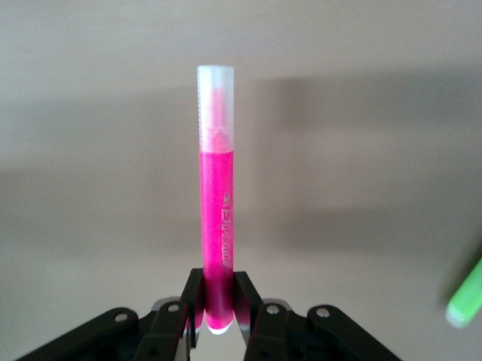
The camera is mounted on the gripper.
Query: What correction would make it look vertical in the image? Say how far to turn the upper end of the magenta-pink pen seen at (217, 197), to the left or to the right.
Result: Turn it 1 degree to the right
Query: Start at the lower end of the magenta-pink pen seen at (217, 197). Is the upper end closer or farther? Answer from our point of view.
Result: Closer
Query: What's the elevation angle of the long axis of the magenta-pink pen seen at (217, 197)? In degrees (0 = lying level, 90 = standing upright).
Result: 8 degrees
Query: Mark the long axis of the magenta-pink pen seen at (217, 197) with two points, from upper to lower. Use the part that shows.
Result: (215, 65) and (220, 334)
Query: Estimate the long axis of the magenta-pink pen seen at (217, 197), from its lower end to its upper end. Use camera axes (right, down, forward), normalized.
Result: [0.01, -0.96, -0.28]
